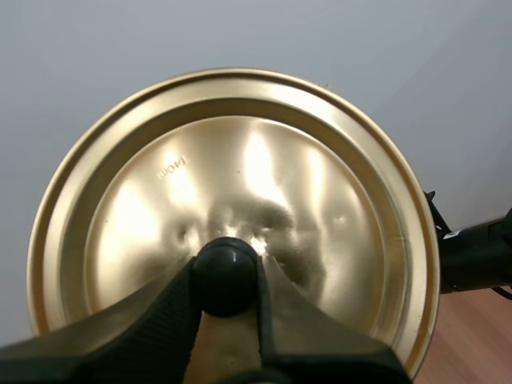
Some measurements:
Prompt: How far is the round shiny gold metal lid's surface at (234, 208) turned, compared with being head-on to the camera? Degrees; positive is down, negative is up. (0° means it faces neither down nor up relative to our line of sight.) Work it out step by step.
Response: Normal (right, down, forward): (-0.03, -0.12, -0.99)
Result: -4

